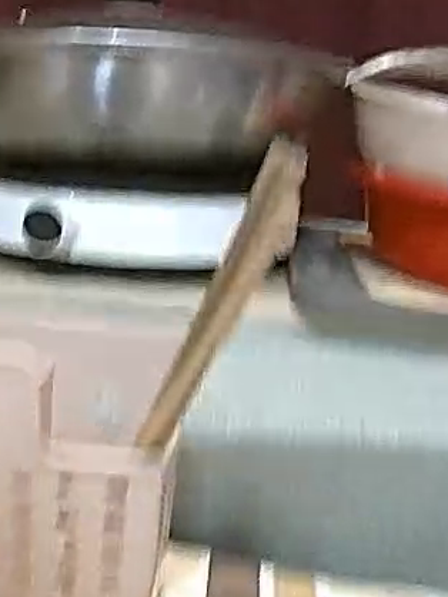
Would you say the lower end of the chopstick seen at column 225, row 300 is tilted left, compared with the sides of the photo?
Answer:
yes
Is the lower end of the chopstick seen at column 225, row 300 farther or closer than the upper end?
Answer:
farther
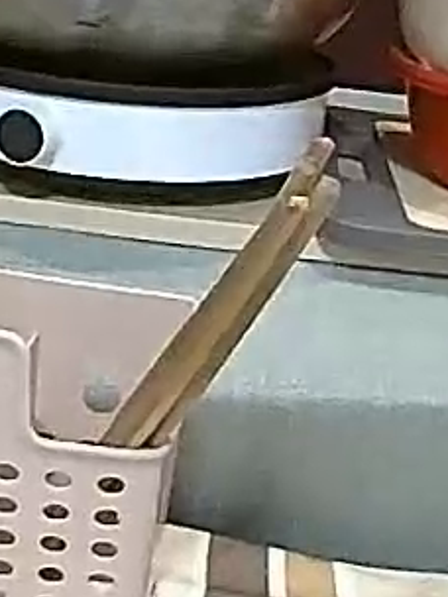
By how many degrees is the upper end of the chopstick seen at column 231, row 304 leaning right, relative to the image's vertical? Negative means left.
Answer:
37
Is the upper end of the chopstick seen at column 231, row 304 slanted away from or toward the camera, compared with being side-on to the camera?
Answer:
toward the camera
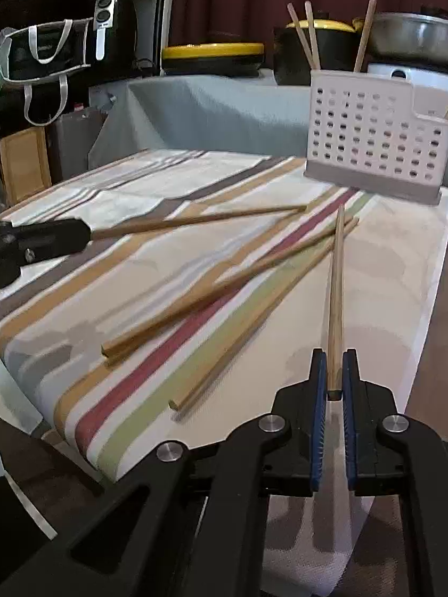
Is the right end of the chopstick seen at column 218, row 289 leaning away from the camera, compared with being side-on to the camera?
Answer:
yes
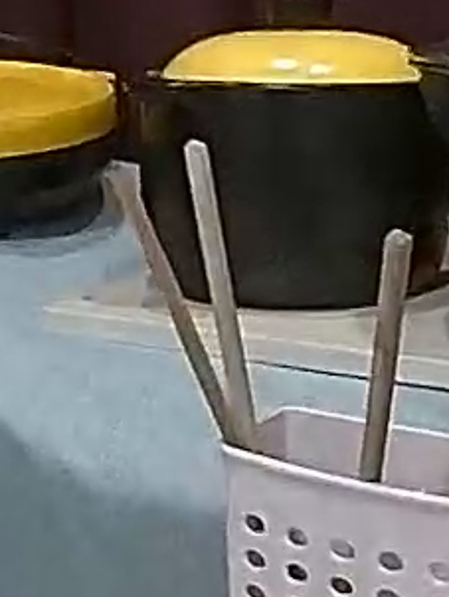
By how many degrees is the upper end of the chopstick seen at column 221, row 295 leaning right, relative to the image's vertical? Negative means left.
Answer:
-10
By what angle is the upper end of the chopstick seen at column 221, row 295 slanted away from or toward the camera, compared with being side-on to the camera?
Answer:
0°
